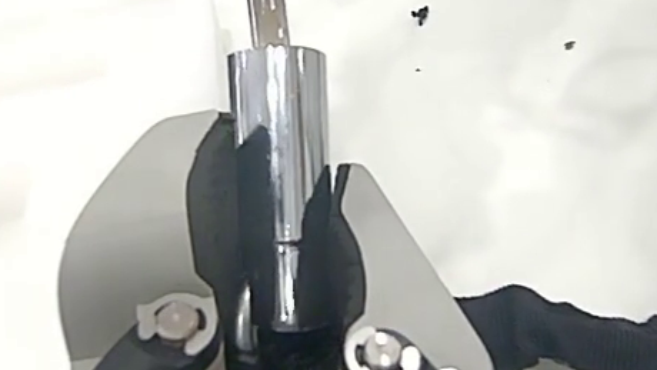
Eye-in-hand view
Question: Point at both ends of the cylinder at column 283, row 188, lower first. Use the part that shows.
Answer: column 288, row 332 and column 278, row 45

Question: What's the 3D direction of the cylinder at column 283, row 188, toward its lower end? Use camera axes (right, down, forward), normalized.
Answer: (0.05, 0.99, -0.14)

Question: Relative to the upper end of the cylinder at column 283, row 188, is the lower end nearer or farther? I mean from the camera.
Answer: Nearer

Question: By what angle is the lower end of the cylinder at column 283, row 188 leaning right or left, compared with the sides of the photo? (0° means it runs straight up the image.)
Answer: Right by 2 degrees

